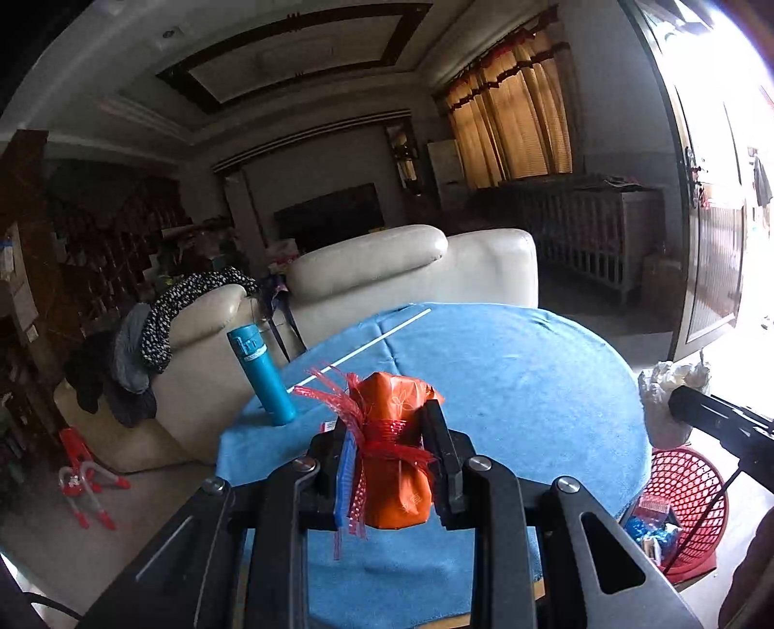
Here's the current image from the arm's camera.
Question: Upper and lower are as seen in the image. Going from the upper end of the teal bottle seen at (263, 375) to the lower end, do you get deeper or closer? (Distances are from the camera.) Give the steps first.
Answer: Ends: lower (289, 423); upper (241, 325)
Axis, upper to lower (right, down, forward): (0.22, 0.90, 0.38)
Result: Deeper

